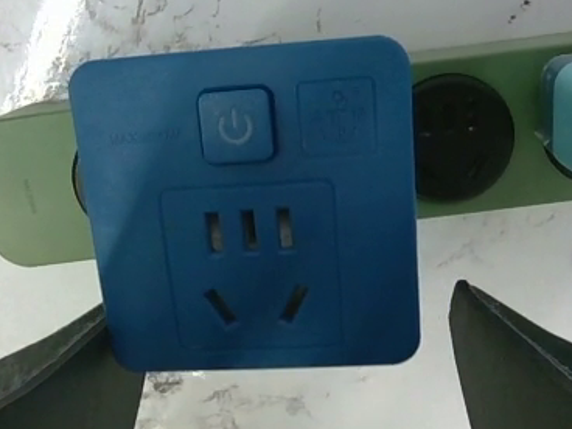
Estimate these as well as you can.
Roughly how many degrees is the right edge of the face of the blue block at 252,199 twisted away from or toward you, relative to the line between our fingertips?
3 degrees toward me
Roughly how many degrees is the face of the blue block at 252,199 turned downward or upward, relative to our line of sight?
15 degrees downward
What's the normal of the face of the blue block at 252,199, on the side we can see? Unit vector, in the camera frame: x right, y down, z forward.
x=-0.08, y=0.28, z=-0.96
